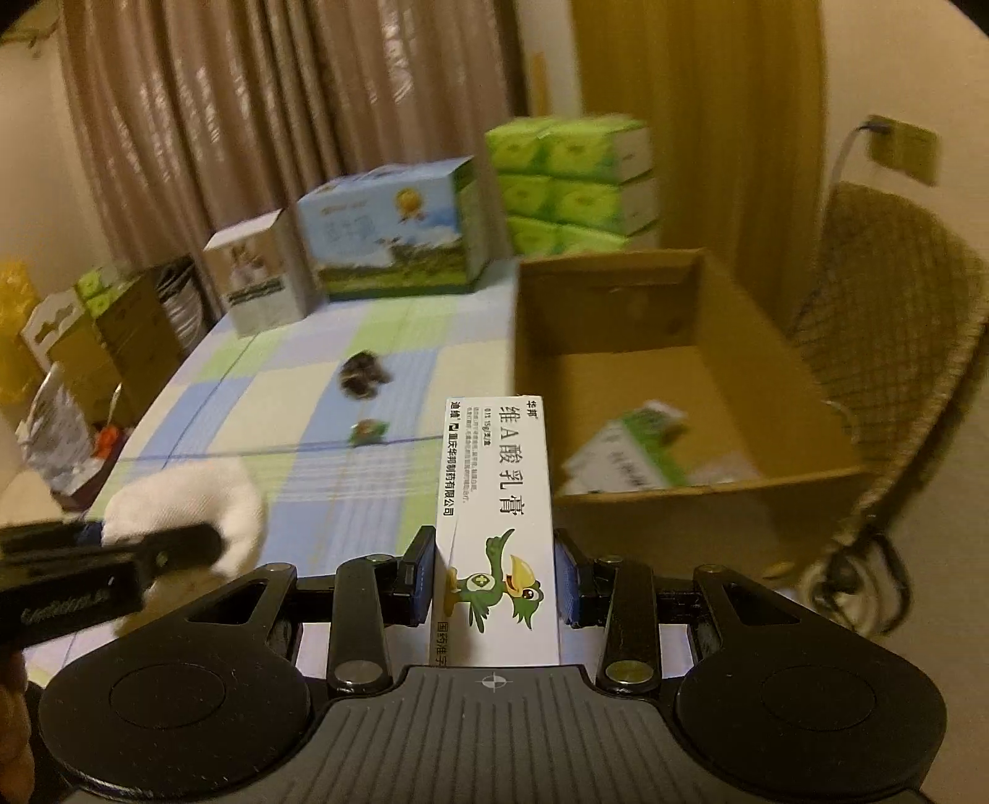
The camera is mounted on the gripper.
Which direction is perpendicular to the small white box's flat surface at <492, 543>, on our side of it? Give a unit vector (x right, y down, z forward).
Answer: x=-0.03, y=-0.66, z=-0.75
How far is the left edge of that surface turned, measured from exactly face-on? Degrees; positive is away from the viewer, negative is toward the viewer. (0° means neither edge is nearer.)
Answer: 2
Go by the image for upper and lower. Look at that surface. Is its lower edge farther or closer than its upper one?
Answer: closer
